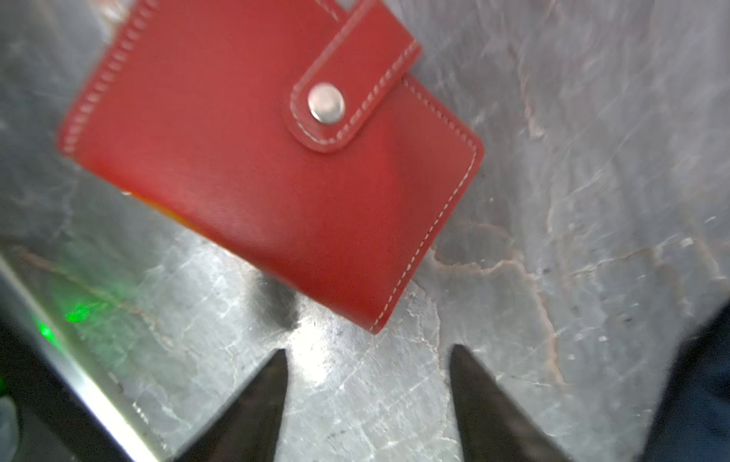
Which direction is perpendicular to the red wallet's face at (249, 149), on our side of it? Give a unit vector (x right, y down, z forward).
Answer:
x=0.20, y=0.18, z=-0.96
